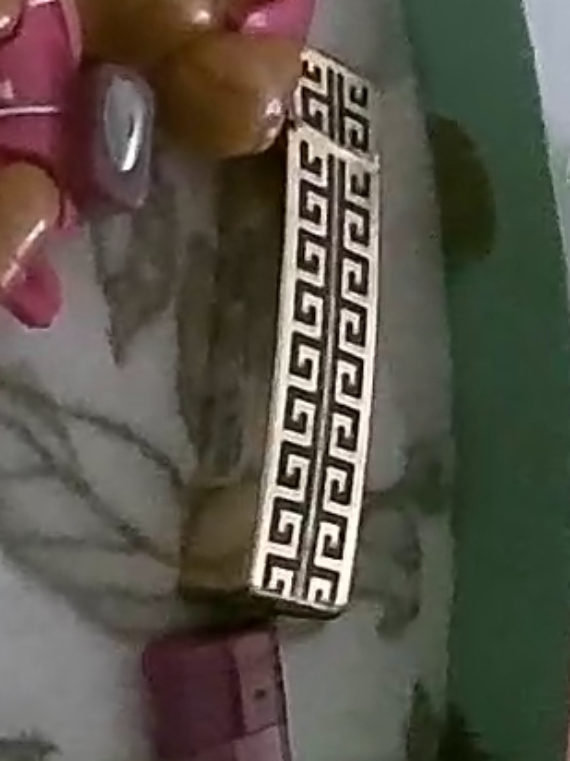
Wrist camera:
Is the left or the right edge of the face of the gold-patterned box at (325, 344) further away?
right
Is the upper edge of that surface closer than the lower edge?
nope
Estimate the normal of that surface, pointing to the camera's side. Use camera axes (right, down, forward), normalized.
x=0.66, y=-0.13, z=-0.74
